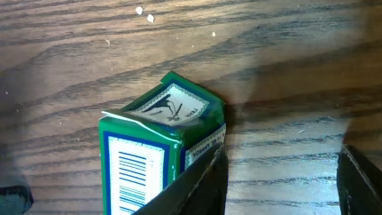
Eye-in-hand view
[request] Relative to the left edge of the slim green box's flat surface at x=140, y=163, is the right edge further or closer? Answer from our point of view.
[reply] closer
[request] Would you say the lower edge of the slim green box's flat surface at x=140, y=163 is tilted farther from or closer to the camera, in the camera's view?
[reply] farther from the camera
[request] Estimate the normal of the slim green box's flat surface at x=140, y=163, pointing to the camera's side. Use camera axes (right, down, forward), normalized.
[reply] [-0.48, 0.39, -0.79]
